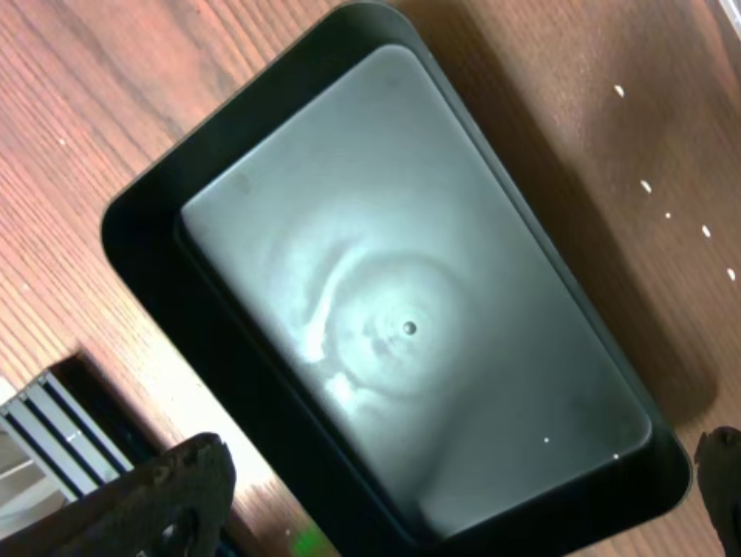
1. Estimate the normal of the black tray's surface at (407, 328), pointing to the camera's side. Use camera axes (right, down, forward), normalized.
[-0.31, 0.25, -0.92]
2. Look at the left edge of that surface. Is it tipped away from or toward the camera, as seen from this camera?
Away
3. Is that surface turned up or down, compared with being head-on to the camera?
Down
